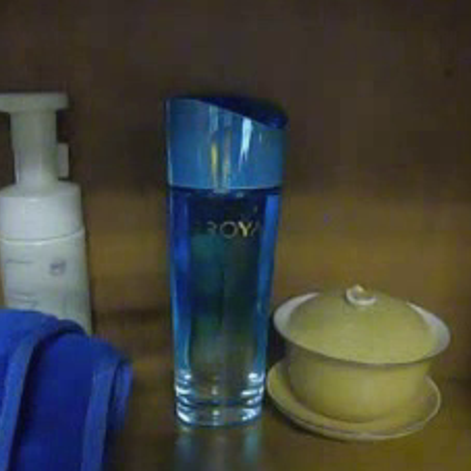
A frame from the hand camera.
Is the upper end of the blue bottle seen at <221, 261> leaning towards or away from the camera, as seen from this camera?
Towards.
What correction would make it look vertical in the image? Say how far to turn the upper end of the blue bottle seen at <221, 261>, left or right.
Turn it left by 2 deg.
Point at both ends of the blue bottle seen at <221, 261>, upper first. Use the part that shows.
<228, 96> and <216, 426>
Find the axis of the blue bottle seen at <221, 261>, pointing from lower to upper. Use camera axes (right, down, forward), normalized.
(0.04, -0.96, -0.28)
